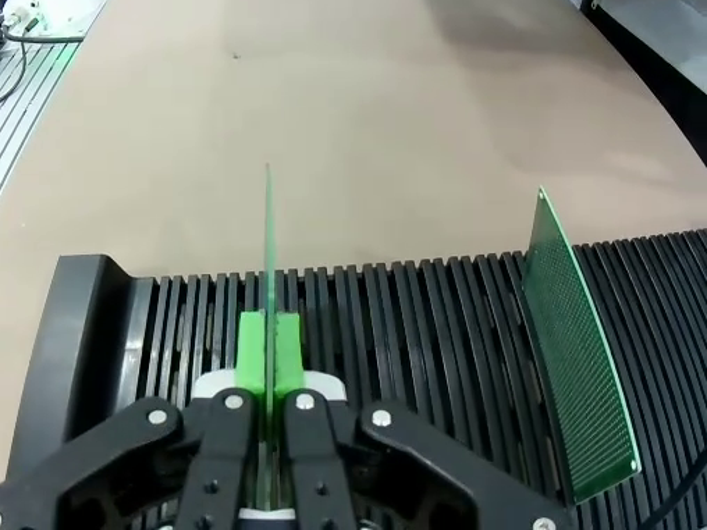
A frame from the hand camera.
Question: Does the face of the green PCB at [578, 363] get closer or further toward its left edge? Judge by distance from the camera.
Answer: Further

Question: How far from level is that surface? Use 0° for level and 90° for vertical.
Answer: 80°

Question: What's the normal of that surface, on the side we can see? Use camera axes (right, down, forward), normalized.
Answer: x=-0.98, y=0.17, z=0.07

